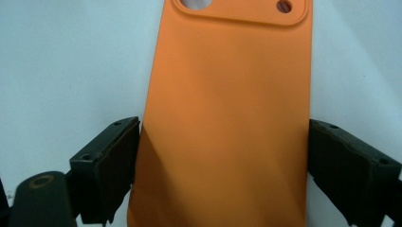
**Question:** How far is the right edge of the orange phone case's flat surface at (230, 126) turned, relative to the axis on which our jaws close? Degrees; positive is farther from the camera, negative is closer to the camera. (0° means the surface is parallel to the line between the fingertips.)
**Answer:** -1

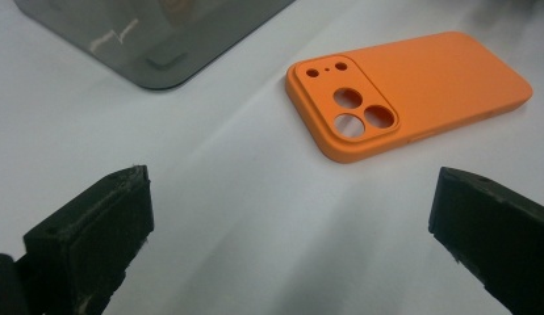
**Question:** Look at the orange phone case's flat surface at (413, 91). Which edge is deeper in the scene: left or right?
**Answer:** Right.

